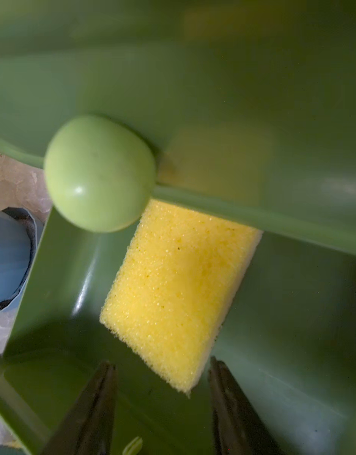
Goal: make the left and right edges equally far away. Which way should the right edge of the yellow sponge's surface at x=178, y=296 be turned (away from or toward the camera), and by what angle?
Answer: Turn it away from the camera by 19 degrees.
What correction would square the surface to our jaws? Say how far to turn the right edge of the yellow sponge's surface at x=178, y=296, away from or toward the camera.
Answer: Turn it away from the camera by 24 degrees.
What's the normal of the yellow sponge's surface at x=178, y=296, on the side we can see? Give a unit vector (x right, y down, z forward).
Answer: x=-0.33, y=-0.25, z=-0.91
